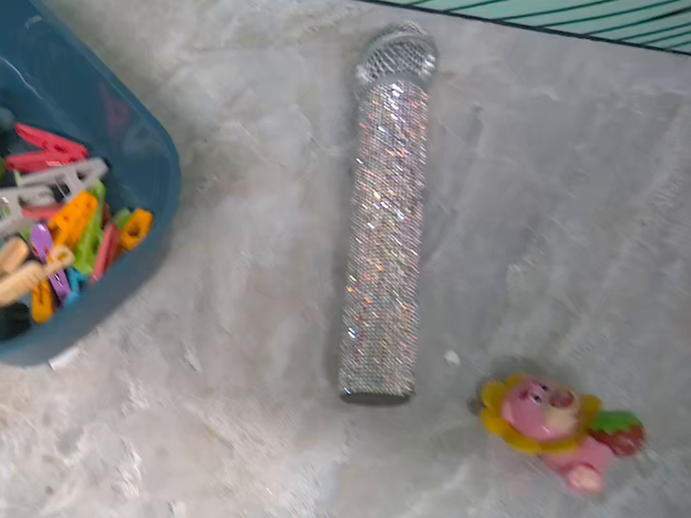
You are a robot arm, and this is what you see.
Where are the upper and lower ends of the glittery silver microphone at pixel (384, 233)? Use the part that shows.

(398, 24) and (372, 404)

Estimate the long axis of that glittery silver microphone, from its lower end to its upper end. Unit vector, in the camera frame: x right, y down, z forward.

[0.03, -0.89, 0.45]

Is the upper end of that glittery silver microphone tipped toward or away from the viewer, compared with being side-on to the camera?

away

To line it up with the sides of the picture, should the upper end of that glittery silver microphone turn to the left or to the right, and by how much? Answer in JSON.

{"turn": "left", "degrees": 4}

